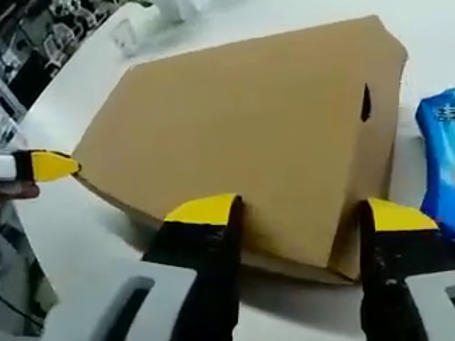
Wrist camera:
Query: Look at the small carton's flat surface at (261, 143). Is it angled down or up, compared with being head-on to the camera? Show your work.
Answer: Normal (right, down, forward): x=-0.58, y=-0.42, z=-0.70
Result: Up.
